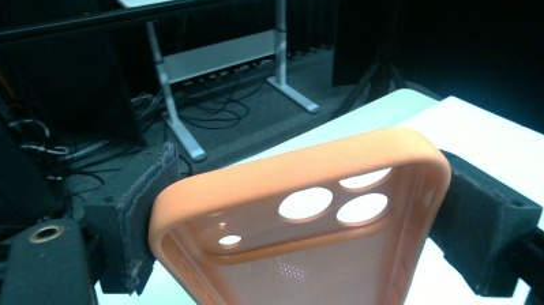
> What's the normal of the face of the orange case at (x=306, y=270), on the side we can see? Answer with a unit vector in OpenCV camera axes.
(0.10, 0.66, -0.74)
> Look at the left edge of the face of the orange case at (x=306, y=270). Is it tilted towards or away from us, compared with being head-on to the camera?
towards us
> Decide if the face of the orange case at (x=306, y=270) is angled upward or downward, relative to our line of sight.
downward
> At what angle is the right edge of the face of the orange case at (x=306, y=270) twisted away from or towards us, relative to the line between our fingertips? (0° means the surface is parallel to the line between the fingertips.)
away from us by 5 degrees
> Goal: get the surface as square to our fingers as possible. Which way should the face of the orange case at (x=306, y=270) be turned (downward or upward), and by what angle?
turn it upward by 22 degrees
